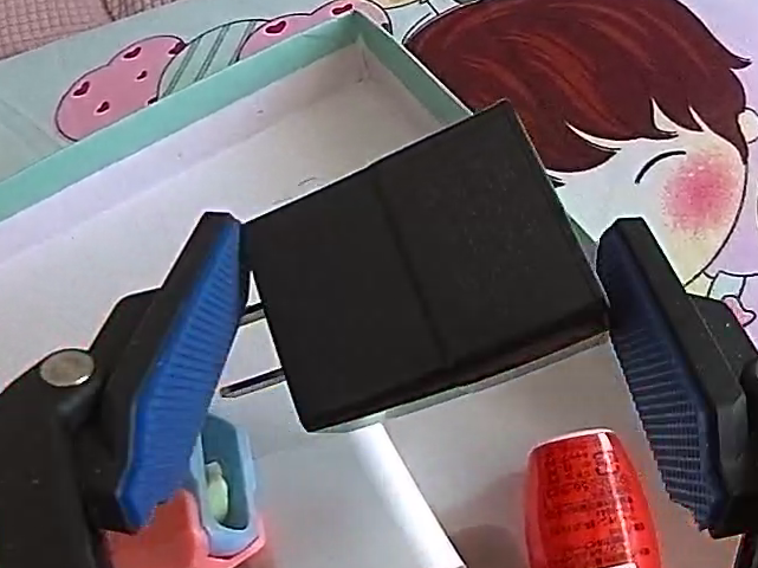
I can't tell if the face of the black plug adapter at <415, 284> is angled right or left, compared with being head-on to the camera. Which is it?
left
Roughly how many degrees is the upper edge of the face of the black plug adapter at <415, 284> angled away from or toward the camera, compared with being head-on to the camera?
14° away from the camera
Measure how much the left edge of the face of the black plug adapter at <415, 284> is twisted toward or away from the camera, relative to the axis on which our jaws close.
10° away from the camera
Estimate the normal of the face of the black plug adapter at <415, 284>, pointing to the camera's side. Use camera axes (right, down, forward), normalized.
(-0.21, -0.24, -0.95)
